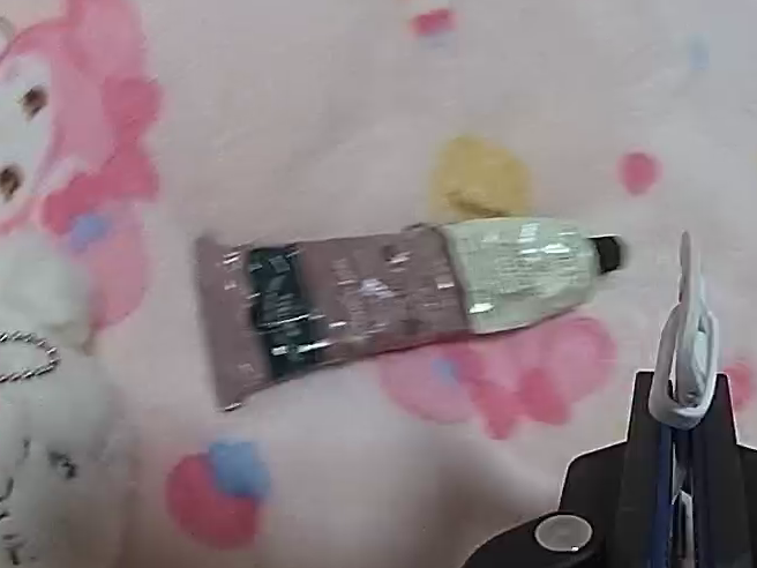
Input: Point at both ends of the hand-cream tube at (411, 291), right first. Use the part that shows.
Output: (622, 249) and (202, 331)
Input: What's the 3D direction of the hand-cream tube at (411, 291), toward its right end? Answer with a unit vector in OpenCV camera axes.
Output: (0.92, -0.17, 0.34)
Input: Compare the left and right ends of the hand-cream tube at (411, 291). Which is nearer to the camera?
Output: left
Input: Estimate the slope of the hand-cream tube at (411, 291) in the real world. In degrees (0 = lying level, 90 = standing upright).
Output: 2°
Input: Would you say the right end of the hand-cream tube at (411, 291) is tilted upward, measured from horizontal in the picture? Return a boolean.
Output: true
